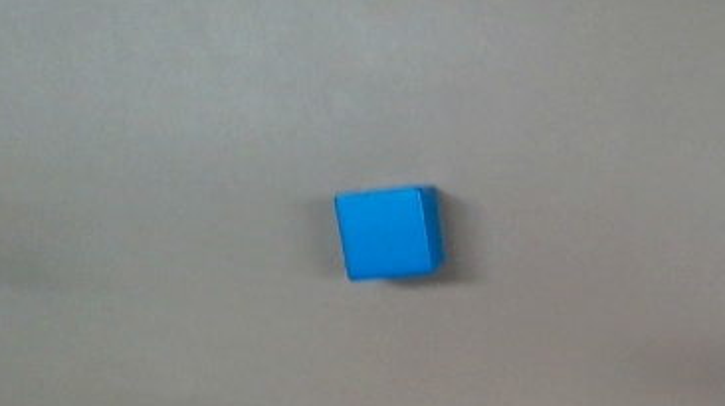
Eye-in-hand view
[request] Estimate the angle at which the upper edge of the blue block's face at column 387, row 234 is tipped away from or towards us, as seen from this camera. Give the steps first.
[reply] Normal (right, down, forward): x=-0.24, y=0.02, z=-0.97
Result: towards by 3 degrees
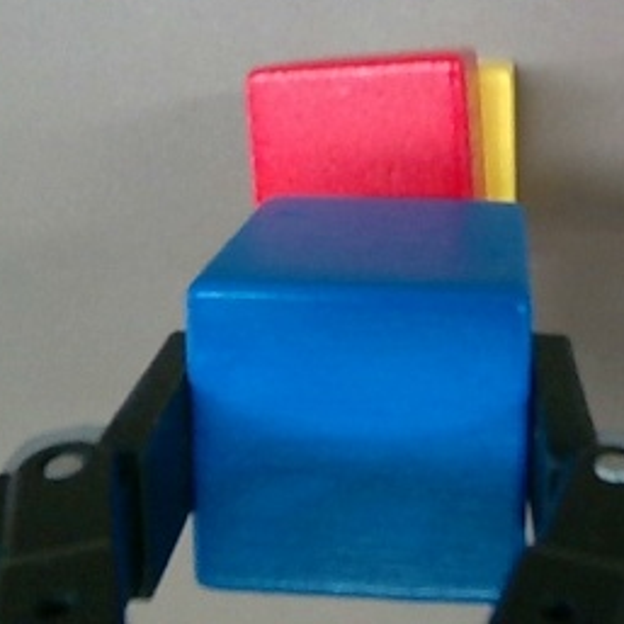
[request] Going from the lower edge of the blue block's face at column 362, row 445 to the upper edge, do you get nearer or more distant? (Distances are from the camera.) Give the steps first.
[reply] Normal (right, down, forward): x=-0.21, y=0.29, z=-0.93
Result: nearer
